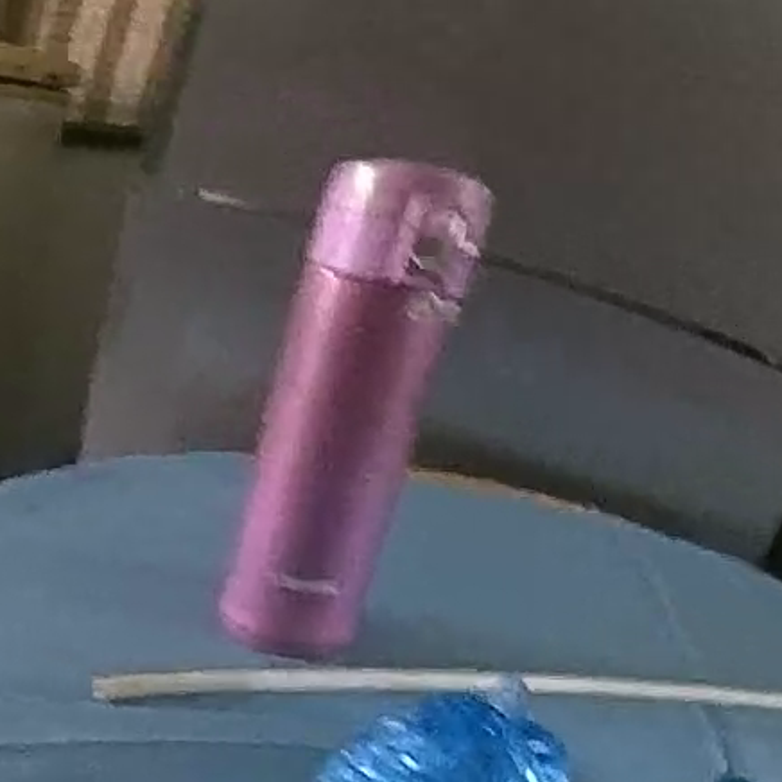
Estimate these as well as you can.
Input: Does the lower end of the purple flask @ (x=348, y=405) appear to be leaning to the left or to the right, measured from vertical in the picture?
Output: left
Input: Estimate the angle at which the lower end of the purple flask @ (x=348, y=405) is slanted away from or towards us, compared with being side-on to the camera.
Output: 16 degrees away
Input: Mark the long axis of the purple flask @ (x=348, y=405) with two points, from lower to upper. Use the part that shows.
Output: (x=285, y=656) and (x=419, y=162)
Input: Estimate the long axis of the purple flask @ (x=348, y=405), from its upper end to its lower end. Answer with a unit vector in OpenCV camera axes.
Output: [-0.24, 0.94, 0.23]
